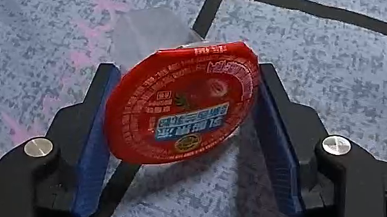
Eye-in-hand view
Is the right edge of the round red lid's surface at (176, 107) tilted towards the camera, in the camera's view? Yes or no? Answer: no
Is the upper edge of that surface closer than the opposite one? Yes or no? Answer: yes
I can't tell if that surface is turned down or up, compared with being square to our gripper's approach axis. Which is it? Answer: down
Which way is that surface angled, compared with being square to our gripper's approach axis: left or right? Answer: right
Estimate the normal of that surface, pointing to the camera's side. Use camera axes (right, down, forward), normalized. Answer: x=0.34, y=0.64, z=-0.69
